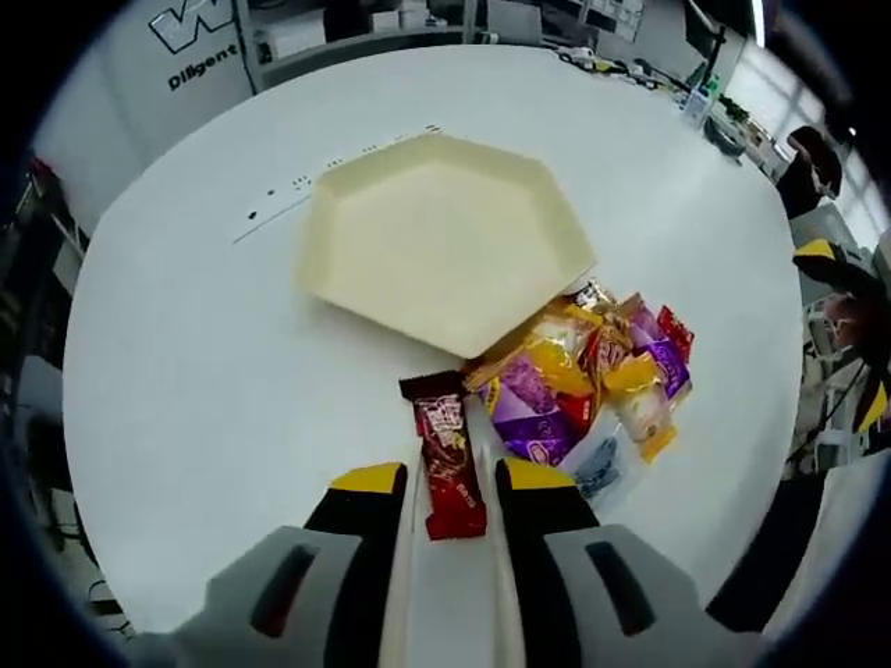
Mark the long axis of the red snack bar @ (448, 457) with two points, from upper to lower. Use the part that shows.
(432, 373) and (464, 538)

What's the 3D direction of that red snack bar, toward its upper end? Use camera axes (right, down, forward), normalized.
(-0.18, -0.92, 0.36)

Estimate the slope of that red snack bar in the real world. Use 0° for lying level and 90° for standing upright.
2°

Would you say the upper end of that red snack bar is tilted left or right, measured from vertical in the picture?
left

